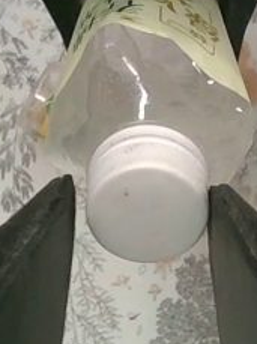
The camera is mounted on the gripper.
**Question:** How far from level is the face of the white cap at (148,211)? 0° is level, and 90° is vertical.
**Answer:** 48°

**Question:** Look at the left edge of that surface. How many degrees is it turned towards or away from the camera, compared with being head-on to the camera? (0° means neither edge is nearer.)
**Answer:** 2° towards

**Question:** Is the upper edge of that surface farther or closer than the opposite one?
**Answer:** closer

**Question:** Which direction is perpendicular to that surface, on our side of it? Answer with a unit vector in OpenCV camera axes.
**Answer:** x=0.01, y=0.48, z=-0.88

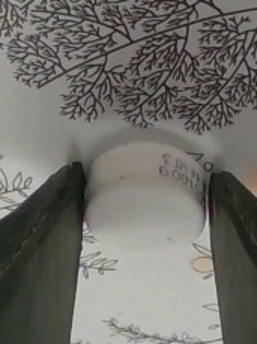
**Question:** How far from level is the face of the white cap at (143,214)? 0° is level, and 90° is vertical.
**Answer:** 2°

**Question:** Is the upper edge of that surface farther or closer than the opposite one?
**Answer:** closer

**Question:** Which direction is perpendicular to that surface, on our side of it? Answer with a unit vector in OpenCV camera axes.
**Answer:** x=-0.06, y=0.70, z=-0.71

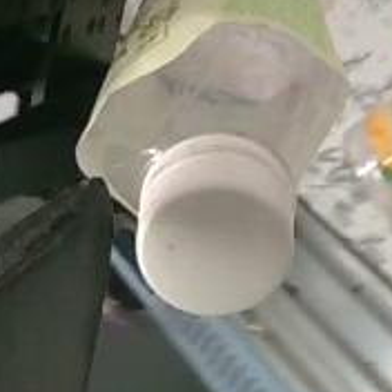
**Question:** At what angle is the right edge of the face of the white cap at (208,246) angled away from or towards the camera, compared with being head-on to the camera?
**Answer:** 0°

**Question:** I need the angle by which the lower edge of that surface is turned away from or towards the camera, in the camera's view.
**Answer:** 28° away

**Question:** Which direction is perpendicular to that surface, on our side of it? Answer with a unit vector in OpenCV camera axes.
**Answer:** x=-0.01, y=0.42, z=-0.91

